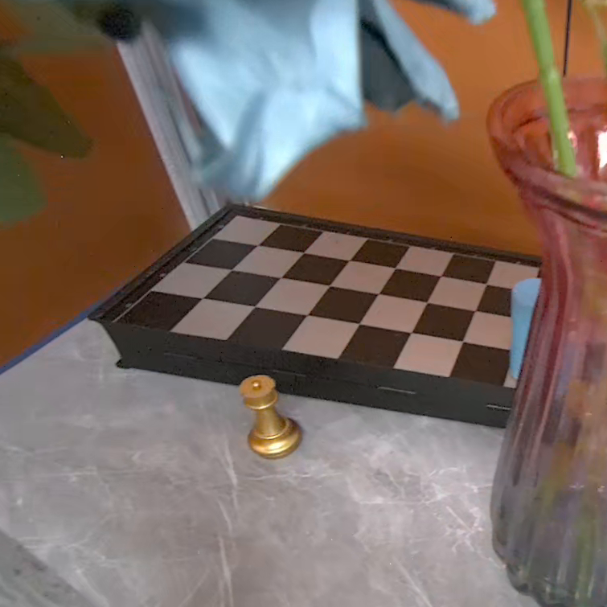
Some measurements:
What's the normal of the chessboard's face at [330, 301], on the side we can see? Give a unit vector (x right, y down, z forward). [-0.19, -0.82, -0.54]
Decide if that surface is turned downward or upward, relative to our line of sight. Upward
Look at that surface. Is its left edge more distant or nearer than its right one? More distant
